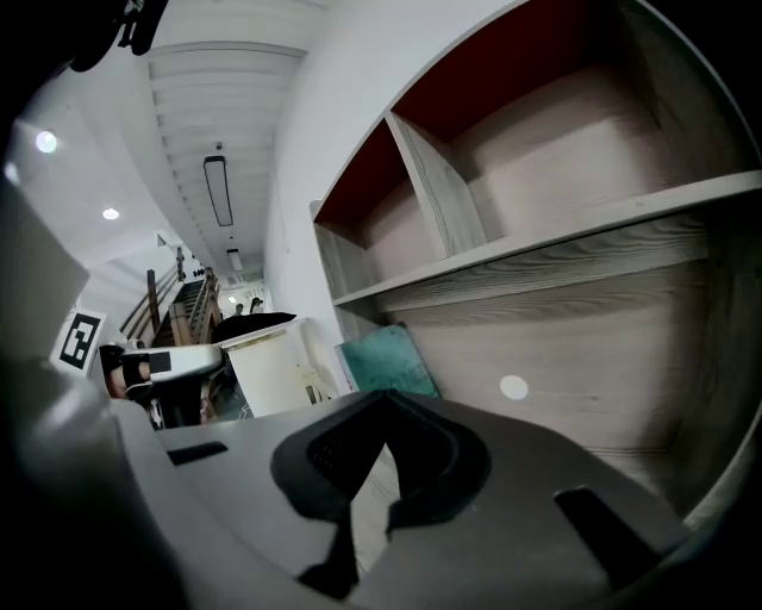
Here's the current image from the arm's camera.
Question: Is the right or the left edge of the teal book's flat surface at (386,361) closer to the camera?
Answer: Left.

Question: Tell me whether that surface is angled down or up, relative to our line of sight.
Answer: Up.

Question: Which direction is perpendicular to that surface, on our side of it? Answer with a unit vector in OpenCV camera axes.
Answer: x=0.43, y=-0.40, z=-0.81

